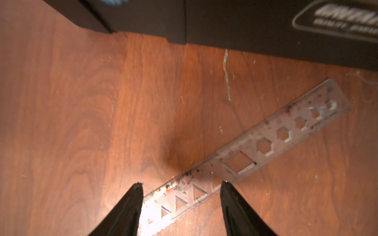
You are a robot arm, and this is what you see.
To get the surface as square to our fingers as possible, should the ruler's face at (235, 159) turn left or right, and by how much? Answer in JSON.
{"turn": "right", "degrees": 2}
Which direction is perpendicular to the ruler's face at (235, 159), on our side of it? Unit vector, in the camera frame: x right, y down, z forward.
x=0.00, y=-0.01, z=-1.00
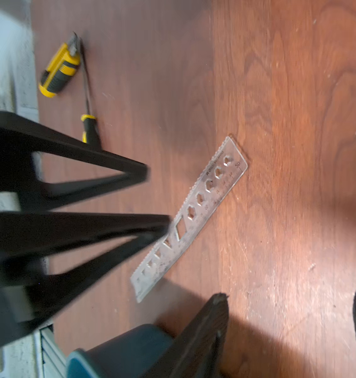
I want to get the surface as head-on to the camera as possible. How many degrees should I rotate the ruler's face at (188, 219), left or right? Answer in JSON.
{"turn": "right", "degrees": 56}
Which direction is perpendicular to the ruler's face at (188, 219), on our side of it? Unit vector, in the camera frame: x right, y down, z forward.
x=-0.84, y=0.06, z=-0.54
